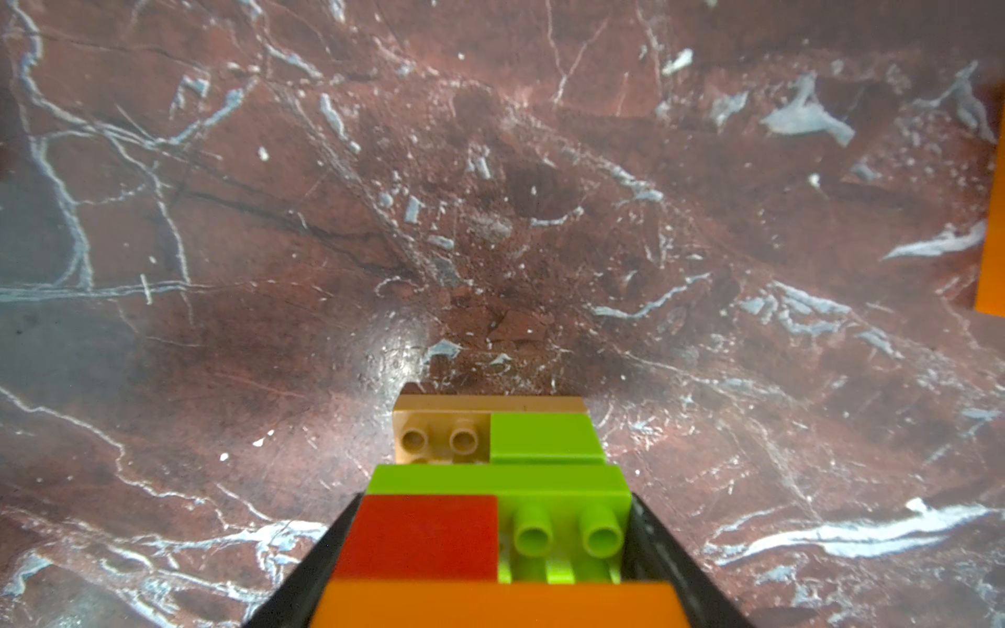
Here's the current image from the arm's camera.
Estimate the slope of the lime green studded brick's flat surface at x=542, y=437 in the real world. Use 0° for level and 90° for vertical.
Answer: 87 degrees
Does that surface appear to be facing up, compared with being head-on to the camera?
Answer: yes
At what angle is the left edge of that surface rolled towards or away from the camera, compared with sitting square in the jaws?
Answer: 0 degrees
